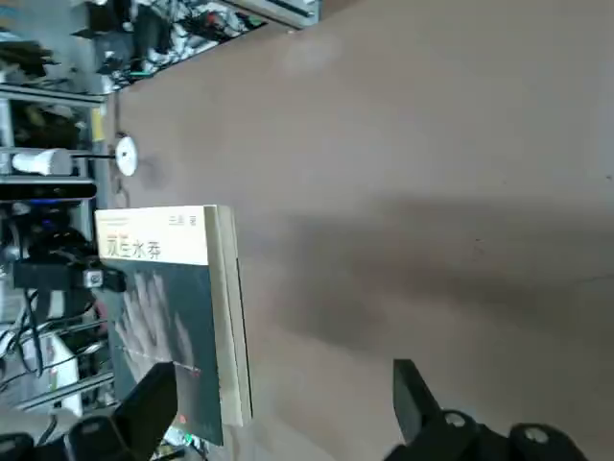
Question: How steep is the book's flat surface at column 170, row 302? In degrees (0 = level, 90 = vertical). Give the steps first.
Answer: Normal (right, down, forward): (-0.54, 0.11, -0.84)
Up: (-0.71, 0.09, -0.70)
Result: 13°.

